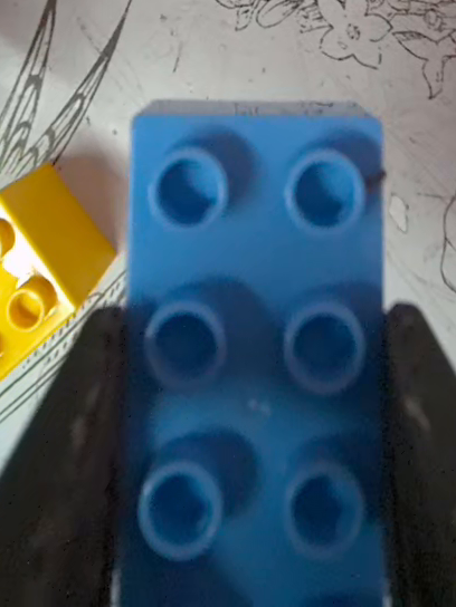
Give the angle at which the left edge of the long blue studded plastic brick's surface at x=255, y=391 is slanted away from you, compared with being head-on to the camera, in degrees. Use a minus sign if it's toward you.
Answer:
-3
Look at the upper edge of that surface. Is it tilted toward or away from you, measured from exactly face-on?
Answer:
Toward
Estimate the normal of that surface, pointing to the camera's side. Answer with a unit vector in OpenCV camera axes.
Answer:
[0.02, 0.20, -0.98]
